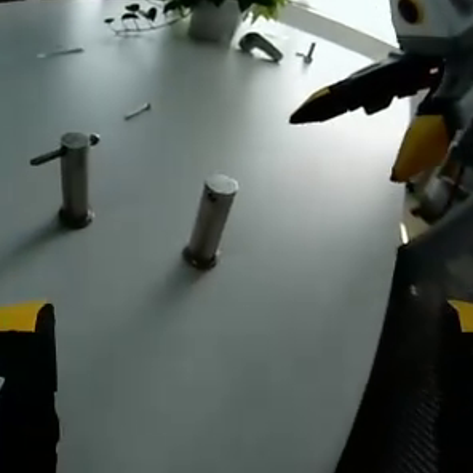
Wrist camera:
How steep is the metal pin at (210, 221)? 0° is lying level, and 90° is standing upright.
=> 89 deg
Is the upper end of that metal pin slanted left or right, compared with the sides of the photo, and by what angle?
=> Right by 16 deg
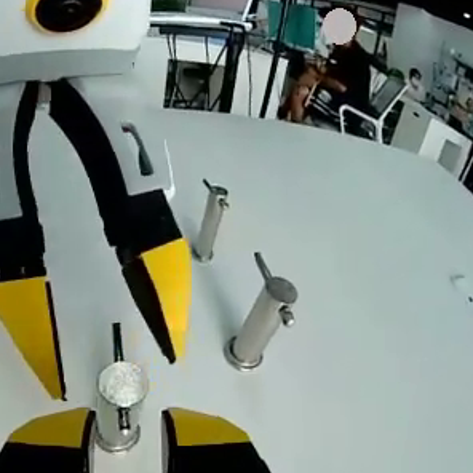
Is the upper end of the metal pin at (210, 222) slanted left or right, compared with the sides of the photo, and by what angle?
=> Right by 16 deg
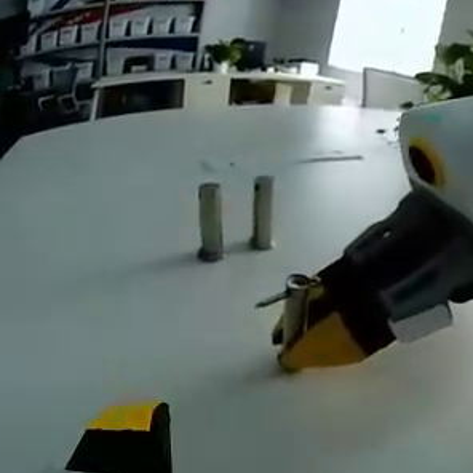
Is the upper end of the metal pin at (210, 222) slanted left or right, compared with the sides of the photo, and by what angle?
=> Left by 3 deg
